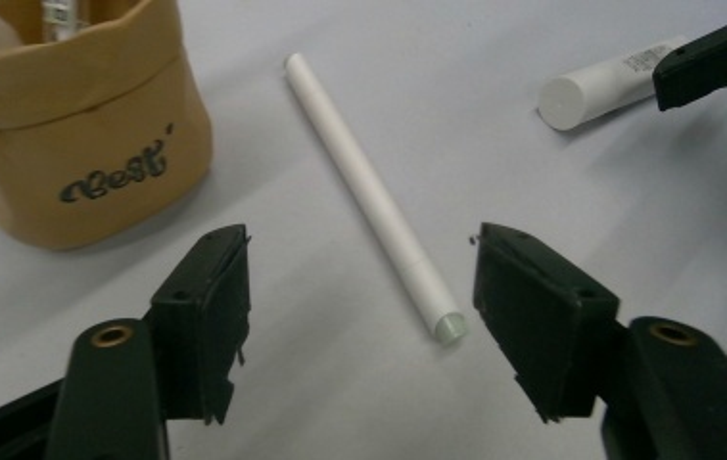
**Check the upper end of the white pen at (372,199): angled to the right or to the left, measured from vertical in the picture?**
To the left.

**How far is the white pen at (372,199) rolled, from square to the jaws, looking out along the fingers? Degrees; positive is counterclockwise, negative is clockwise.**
33

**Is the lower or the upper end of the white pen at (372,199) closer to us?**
The lower end.

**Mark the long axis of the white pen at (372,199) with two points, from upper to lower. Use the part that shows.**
(288,57) and (457,341)

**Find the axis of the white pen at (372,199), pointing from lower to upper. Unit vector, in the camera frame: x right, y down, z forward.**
[-0.45, -0.81, 0.39]

